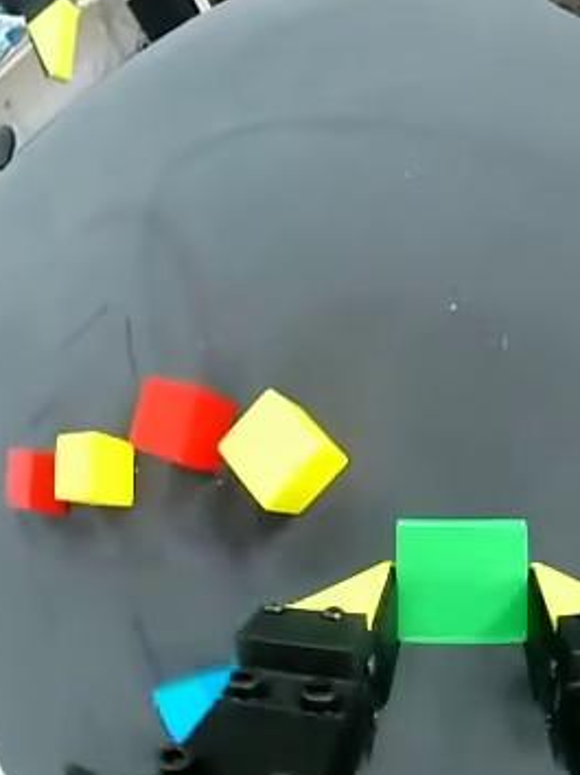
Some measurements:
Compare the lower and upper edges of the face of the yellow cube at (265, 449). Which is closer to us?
the lower edge
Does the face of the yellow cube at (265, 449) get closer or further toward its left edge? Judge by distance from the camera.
further
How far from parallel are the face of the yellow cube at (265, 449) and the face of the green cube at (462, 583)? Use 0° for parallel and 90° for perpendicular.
13 degrees
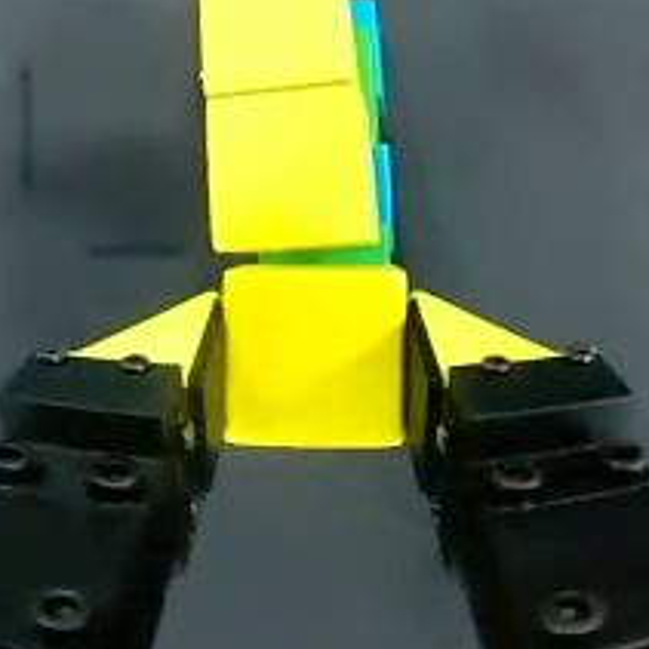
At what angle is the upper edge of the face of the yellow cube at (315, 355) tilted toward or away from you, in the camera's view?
toward me by 6 degrees
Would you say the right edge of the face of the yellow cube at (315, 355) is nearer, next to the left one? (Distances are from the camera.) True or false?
true
